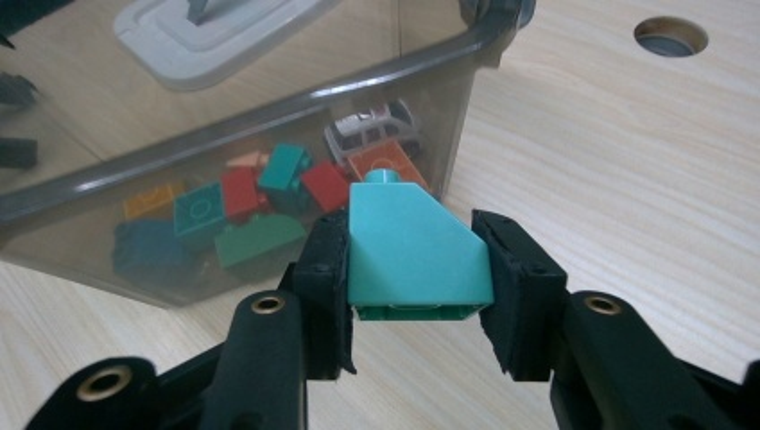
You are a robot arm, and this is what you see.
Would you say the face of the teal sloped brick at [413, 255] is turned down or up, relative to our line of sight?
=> up
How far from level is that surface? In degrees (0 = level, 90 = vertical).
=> 6 deg
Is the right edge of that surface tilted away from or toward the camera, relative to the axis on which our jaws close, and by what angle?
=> toward the camera by 1 deg
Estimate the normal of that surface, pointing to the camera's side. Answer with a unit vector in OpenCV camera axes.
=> [-0.01, -0.51, -0.86]
